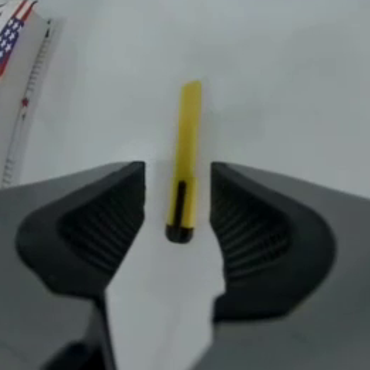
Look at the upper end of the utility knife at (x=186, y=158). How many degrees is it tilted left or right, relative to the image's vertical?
Right by 5°.

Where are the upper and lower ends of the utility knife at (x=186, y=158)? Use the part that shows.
(x=192, y=81) and (x=177, y=243)

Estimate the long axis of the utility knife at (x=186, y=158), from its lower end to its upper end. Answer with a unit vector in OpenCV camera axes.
x=0.10, y=-0.99, z=-0.13

